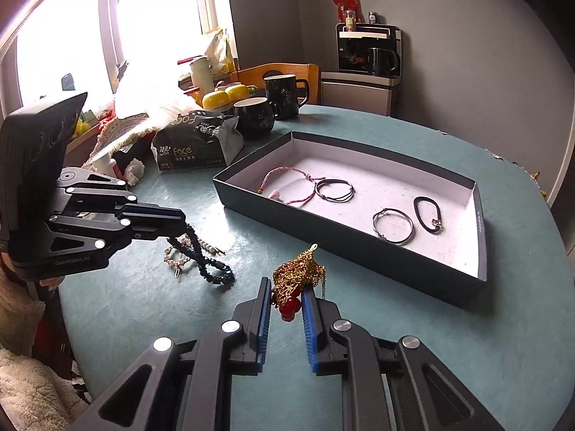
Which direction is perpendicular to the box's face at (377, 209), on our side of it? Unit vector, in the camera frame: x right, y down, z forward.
[-0.10, -0.75, -0.65]
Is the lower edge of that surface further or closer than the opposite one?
Closer
